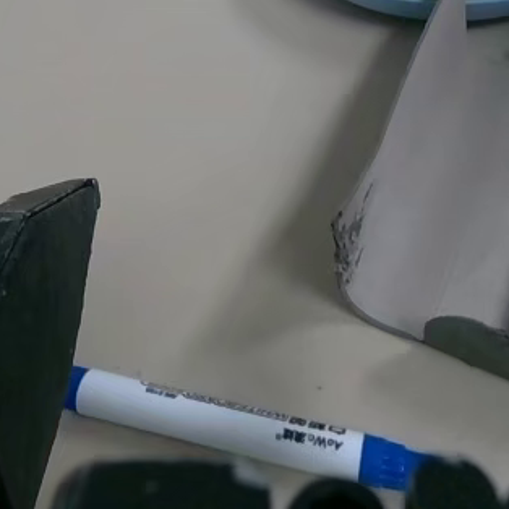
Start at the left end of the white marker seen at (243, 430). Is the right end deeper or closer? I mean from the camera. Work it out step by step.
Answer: Ends: right (428, 474); left (67, 386)
Axis, left to right (right, down, forward): [0.95, 0.14, -0.29]
Result: Closer.
